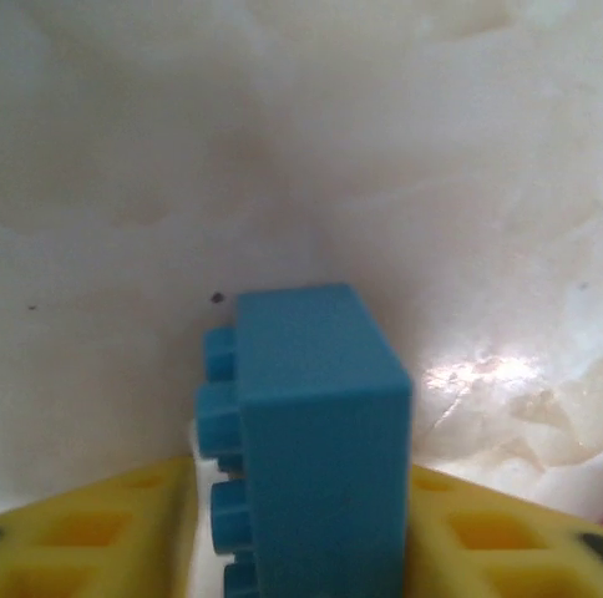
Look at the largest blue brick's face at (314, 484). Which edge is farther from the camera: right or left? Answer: The right edge.
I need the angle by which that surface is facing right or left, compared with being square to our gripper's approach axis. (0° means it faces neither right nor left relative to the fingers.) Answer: 7 deg right.
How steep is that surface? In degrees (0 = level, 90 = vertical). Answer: 1 deg.
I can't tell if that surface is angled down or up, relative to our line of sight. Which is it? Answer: Down.
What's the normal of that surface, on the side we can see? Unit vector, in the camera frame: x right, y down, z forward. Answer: [0.14, 0.37, -0.92]
